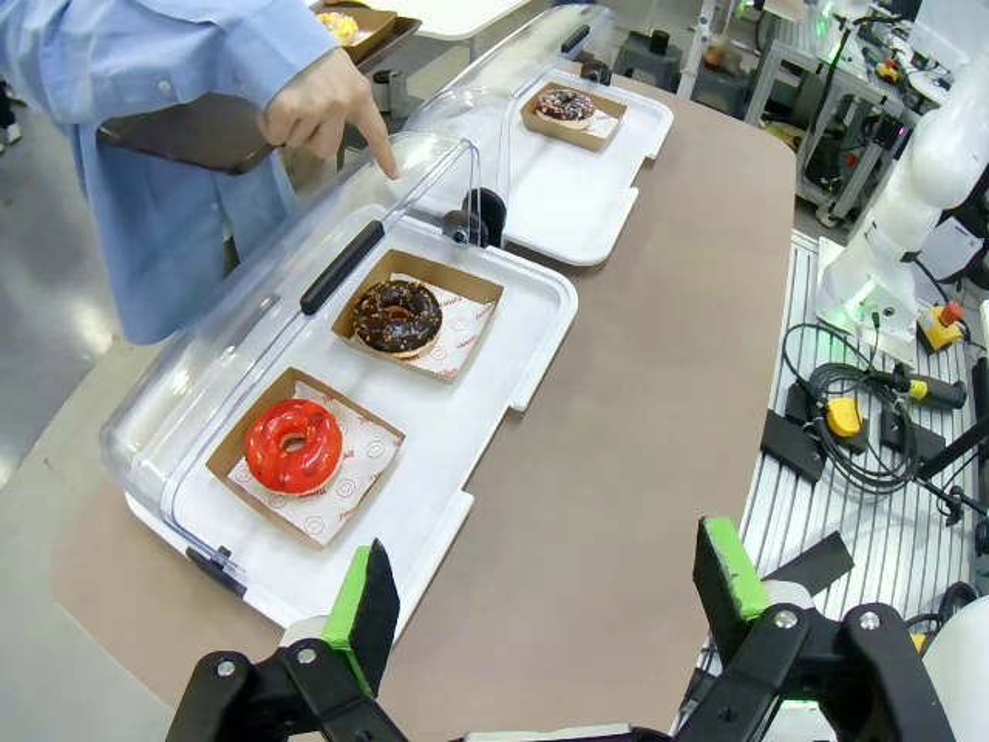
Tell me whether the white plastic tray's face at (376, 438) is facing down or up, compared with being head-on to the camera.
Up.
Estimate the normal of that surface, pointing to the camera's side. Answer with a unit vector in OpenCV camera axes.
x=0.09, y=-0.54, z=-0.84
